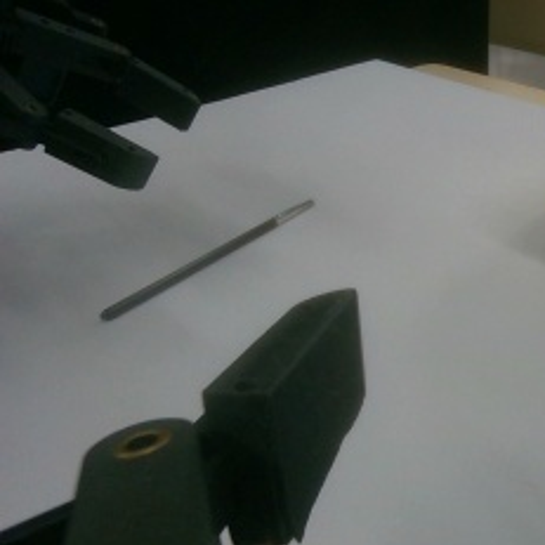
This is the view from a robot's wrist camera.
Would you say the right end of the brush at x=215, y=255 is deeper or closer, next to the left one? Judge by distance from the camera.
Deeper.

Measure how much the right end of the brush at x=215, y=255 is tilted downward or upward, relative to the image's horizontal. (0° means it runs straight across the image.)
Up by 29 degrees.

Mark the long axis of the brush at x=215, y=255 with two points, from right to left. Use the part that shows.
x=312, y=201 and x=101, y=319

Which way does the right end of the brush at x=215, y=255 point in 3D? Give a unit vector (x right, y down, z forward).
x=0.75, y=-0.52, z=0.41

